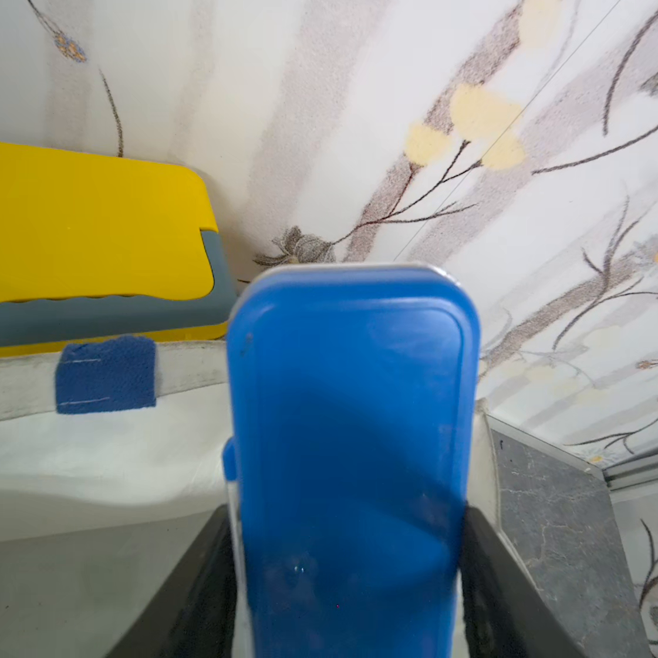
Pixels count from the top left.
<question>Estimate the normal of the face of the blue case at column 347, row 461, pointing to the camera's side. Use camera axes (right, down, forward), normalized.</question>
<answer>[0.03, 0.28, -0.96]</answer>
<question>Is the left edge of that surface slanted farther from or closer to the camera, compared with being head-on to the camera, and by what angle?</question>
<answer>5° closer</answer>
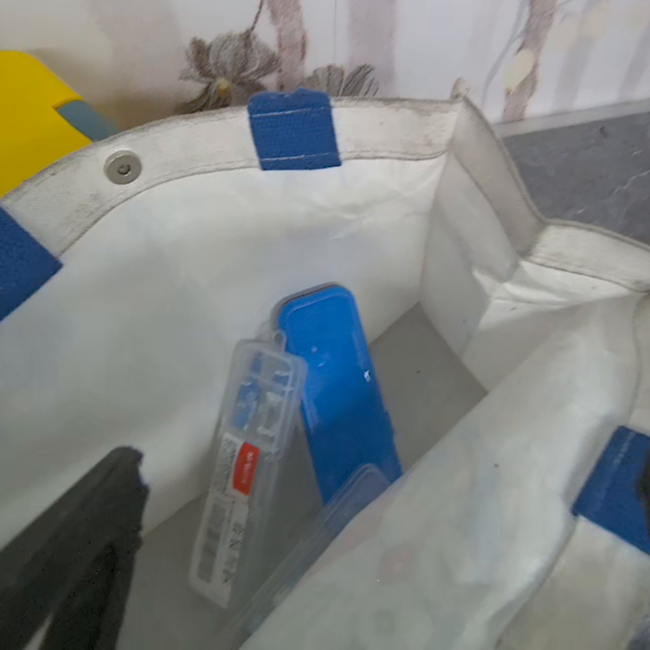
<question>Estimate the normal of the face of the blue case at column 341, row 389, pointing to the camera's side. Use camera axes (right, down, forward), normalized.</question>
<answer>[0.32, -0.15, -0.94]</answer>
